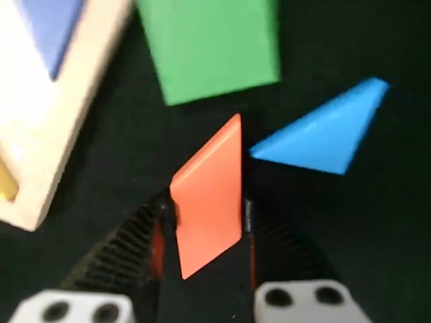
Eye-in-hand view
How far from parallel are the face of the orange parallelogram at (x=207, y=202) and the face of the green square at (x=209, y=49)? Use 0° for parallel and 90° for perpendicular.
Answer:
2 degrees.
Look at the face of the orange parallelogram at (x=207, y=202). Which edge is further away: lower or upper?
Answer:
The lower edge.
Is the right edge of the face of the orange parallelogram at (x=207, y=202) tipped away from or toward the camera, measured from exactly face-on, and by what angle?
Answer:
1 degree toward the camera.
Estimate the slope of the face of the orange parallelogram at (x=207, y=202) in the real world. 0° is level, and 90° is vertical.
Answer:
3 degrees.
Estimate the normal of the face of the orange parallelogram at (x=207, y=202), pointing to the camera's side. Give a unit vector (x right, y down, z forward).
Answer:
(0.01, 0.48, -0.88)
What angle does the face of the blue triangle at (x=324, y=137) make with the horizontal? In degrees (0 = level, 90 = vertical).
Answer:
1 degree.
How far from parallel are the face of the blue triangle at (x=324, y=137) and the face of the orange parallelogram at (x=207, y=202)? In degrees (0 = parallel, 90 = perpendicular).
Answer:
2 degrees.
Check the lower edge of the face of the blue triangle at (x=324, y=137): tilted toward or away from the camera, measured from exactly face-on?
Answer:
Away from the camera.
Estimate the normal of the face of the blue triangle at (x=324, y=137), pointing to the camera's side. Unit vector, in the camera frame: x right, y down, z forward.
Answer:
(-0.01, 0.45, -0.89)
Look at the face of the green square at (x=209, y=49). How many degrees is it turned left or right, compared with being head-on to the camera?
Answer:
1 degree left.
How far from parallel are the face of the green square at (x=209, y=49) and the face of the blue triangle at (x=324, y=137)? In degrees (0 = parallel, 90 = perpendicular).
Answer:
0 degrees.
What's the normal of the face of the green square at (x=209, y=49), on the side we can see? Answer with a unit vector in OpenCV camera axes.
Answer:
(-0.01, 0.45, -0.89)
